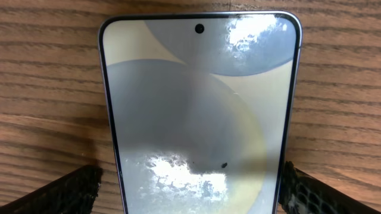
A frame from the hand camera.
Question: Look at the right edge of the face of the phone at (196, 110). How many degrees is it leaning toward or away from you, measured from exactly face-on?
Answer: 2° away

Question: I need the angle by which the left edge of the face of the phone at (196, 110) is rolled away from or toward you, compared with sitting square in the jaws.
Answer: 1° toward

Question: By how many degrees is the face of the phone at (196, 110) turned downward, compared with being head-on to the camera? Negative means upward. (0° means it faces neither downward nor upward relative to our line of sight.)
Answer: 21

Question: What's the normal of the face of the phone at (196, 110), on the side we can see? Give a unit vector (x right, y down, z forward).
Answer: [0.01, 0.33, -0.94]

